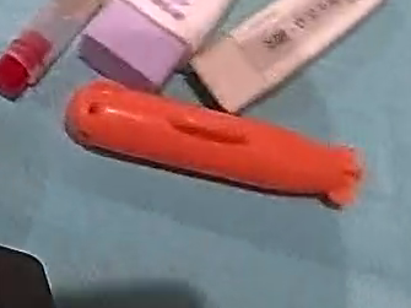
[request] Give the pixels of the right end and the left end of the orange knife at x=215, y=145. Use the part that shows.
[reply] x=361, y=184 and x=68, y=104
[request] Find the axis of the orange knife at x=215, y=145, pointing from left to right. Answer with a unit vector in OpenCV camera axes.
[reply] [0.92, 0.26, 0.29]
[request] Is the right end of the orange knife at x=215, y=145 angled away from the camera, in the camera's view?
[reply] Yes.
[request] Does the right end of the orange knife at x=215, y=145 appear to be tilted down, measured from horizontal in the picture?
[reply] Yes.
